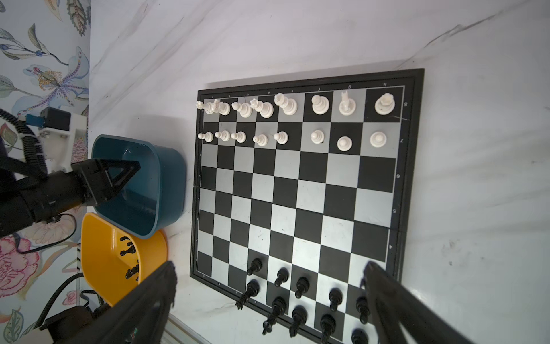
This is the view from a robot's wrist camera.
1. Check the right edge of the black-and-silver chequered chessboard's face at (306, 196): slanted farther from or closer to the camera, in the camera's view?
Closer.
